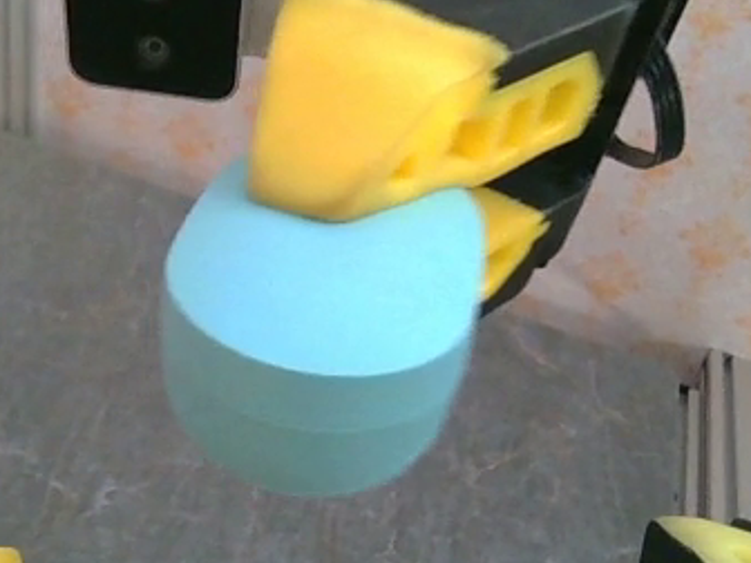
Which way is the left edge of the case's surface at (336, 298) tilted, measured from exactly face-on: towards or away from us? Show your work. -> Normal (right, down, forward): [0.13, -0.73, -0.67]
Result: Towards us
